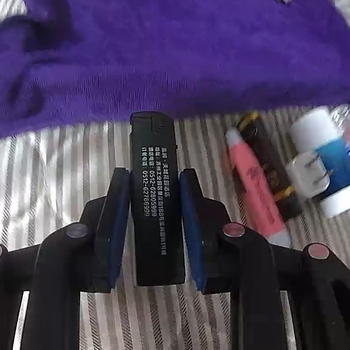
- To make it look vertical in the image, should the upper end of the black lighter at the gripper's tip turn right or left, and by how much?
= turn it 4 degrees right
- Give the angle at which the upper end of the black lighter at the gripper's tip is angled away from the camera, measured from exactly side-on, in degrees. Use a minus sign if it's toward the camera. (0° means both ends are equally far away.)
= 14
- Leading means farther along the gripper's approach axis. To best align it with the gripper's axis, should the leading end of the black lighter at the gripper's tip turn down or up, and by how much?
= turn it 43 degrees down
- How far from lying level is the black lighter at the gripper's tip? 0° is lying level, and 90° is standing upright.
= 1 degree
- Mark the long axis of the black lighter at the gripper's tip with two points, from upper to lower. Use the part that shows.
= (149, 111) and (161, 286)
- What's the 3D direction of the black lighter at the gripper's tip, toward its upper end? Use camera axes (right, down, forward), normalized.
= [-0.10, -0.95, 0.29]
